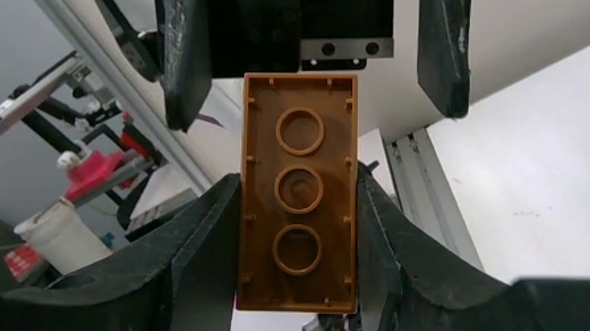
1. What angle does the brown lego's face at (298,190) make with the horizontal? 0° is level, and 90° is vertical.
55°
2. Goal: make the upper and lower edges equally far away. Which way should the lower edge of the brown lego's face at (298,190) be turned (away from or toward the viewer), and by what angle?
Turn it 7° away from the viewer
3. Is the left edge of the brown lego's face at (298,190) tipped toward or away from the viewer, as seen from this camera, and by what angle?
3° away
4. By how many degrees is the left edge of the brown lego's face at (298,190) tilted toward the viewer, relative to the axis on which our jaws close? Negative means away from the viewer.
-1
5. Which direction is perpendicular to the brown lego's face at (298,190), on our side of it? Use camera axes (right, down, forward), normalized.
x=-0.06, y=-0.17, z=-0.98
